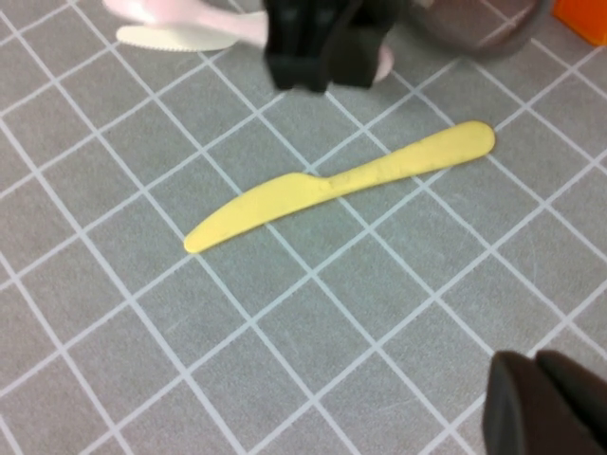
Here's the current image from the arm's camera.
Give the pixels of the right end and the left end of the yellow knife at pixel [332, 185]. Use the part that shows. [494, 134] and [179, 232]
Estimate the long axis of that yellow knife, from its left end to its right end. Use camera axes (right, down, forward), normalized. [0.95, -0.30, 0.08]
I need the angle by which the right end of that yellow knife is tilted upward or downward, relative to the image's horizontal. 17° up
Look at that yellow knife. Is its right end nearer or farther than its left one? farther
